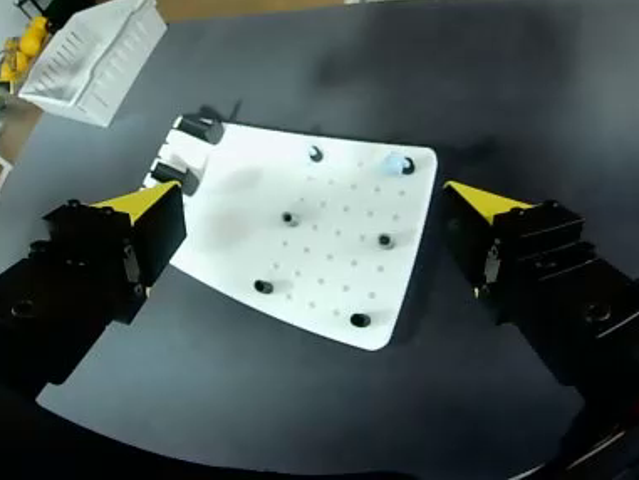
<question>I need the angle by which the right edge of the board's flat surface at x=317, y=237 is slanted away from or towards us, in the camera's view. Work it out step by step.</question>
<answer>Normal (right, down, forward): x=-0.38, y=-0.24, z=-0.89
Result: towards us by 23 degrees</answer>
